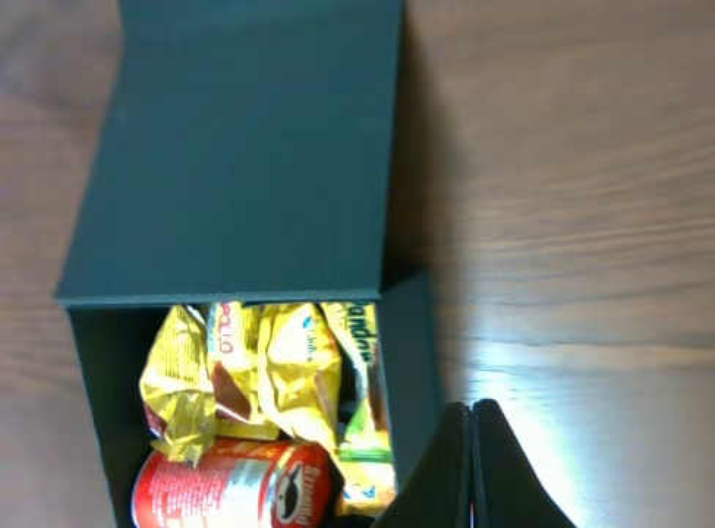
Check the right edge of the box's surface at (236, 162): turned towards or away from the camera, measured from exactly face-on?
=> towards the camera
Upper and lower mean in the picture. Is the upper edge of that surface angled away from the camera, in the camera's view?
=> yes
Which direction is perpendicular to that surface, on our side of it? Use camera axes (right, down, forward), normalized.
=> x=-0.42, y=-0.27, z=-0.86
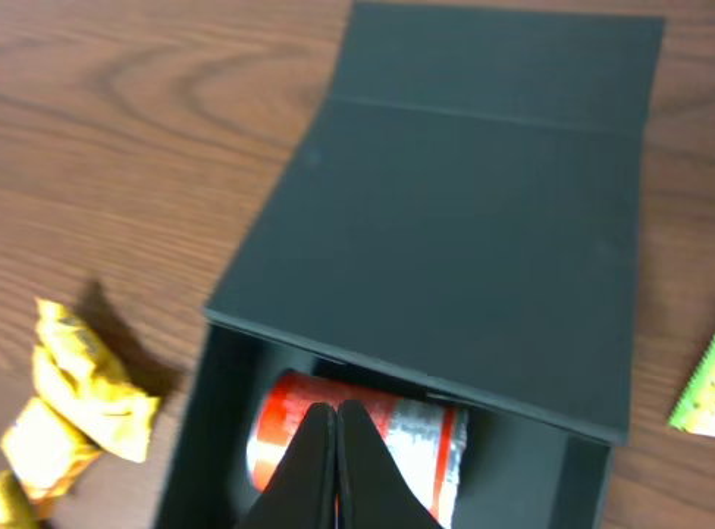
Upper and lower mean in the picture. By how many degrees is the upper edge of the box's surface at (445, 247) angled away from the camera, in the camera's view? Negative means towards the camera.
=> 37
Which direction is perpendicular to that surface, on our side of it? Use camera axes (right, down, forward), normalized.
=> x=-0.09, y=-0.57, z=-0.82
